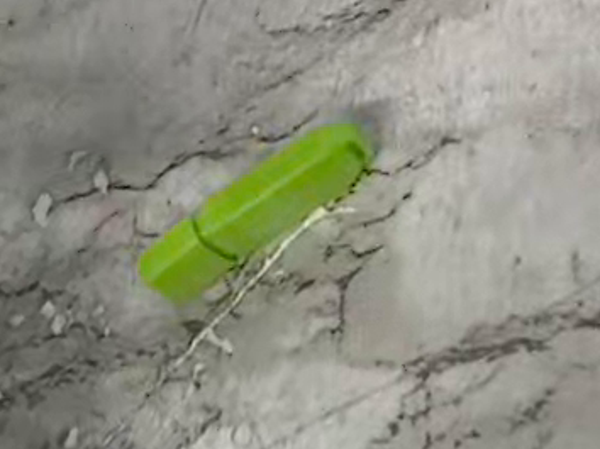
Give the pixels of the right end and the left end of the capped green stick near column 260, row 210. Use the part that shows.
column 366, row 133 and column 148, row 292

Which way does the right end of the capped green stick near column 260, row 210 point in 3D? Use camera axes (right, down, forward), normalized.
x=0.81, y=-0.54, z=-0.24

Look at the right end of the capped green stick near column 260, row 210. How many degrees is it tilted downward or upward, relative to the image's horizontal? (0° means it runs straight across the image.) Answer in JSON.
{"direction": "up", "degrees": 36}

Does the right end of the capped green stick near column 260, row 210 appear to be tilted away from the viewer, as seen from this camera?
no

